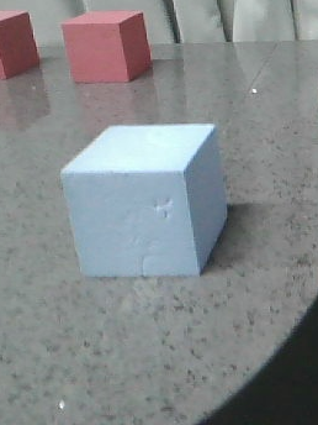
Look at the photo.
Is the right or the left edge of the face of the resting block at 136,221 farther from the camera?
The left edge.
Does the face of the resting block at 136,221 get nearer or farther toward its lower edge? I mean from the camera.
Farther.
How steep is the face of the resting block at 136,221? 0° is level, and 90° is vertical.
90 deg.
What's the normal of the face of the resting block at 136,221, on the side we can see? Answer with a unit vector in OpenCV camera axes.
[-0.31, 0.49, -0.81]
